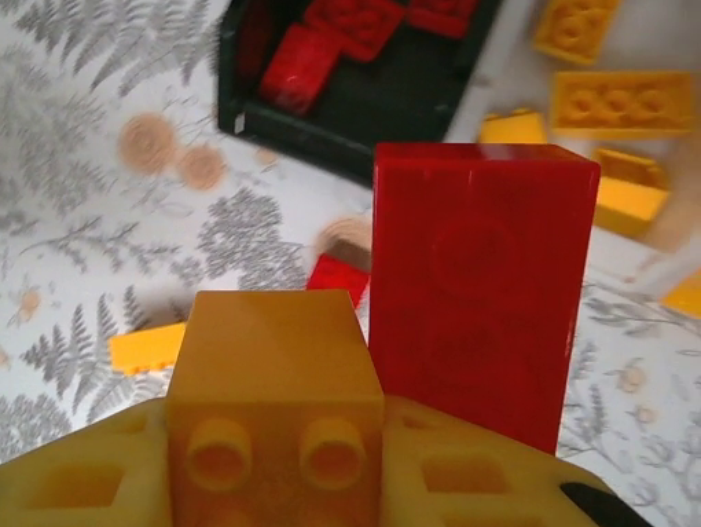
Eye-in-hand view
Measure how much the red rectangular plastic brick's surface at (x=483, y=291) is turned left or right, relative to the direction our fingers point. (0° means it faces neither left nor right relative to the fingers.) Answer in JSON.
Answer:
{"direction": "left", "degrees": 4}
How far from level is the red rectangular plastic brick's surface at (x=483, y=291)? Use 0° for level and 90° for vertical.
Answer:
21°.
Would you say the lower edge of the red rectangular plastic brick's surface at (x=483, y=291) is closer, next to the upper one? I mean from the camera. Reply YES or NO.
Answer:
NO
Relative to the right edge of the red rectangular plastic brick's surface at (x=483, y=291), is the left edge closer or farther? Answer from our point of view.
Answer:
Closer.
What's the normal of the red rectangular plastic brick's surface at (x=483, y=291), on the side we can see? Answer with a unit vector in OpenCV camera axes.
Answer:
(0.08, 0.31, -0.95)
